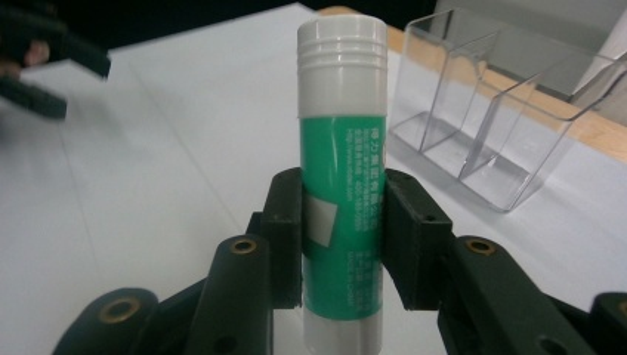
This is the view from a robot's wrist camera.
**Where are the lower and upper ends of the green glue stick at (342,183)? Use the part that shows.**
(347,353) and (338,16)

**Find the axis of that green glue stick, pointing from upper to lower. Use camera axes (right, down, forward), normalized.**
x=0.03, y=0.99, z=0.10

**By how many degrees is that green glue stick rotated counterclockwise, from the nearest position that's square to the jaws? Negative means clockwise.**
2

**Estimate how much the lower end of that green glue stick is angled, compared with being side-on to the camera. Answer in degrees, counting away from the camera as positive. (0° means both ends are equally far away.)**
9

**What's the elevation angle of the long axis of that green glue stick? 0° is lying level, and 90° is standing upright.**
50 degrees

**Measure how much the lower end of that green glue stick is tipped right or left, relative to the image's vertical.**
1 degree right

